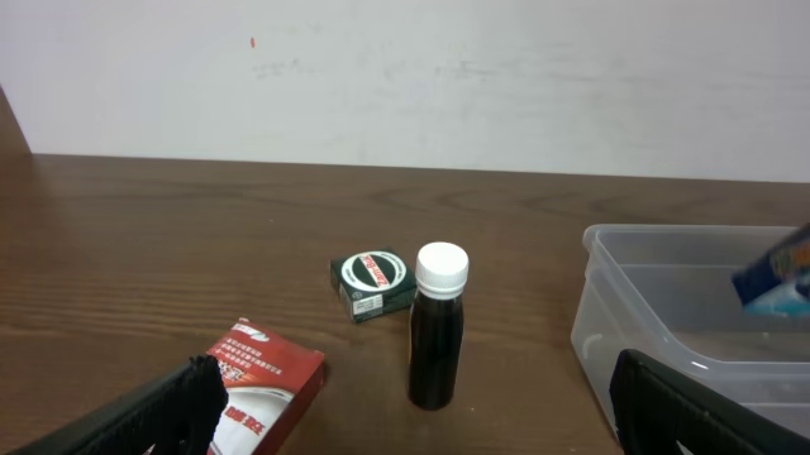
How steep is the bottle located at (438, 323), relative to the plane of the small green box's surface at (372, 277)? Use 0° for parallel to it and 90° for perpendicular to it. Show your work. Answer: Ends: upper (444, 242); lower (431, 409)
Axis, lower to upper (right, down, forward): [0.03, -0.91, -0.41]
Other normal: [0.08, -0.80, -0.59]
Result: 77°
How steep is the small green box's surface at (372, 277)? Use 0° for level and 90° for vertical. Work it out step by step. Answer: Normal (right, down, forward): [0.08, -0.80, -0.59]
Up: [0.04, -0.85, -0.52]
Result: 6°
